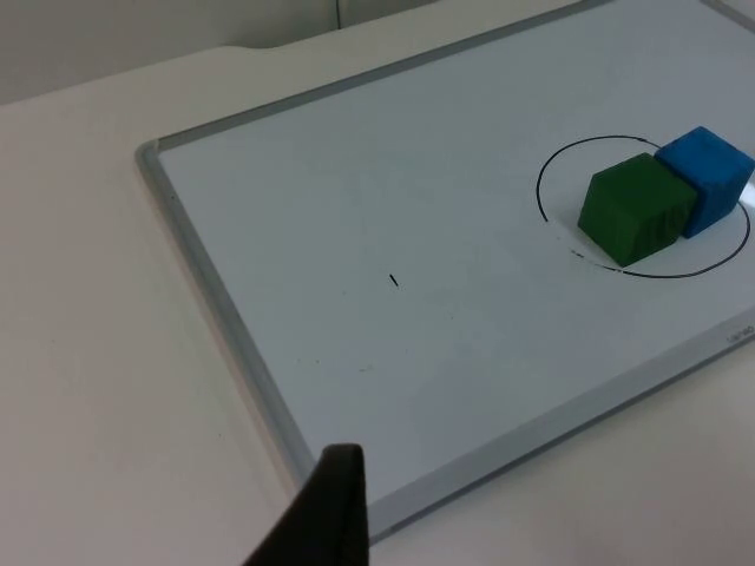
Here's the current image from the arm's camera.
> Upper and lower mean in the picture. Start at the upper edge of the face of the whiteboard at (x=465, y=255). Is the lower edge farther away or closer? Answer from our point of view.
Closer.
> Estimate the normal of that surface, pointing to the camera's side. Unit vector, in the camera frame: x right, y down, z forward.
(-0.04, -0.66, -0.75)
